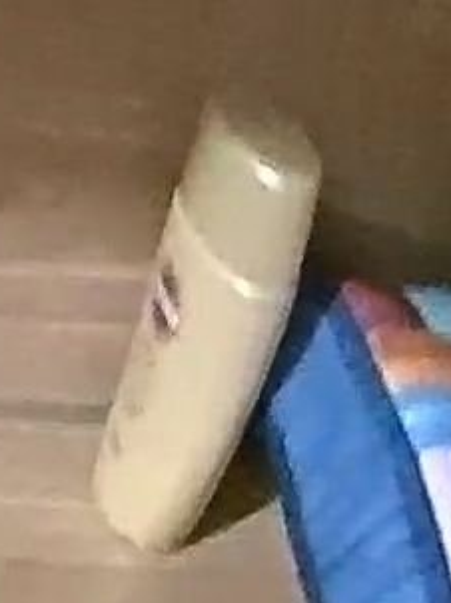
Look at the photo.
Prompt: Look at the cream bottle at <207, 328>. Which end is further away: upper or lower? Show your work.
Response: Ends: upper <267, 111>; lower <130, 541>
Axis, lower to upper (right, down, forward): (0.29, -0.81, -0.51)
Result: The lower end.

